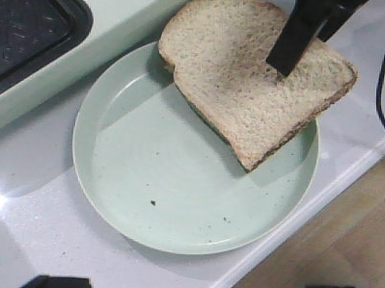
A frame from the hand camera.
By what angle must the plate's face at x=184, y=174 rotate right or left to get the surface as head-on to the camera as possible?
turn it 2 degrees right
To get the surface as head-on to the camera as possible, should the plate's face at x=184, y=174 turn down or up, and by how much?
turn it 25 degrees down
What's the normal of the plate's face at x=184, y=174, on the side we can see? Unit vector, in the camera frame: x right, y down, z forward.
(-0.01, -0.48, -0.87)
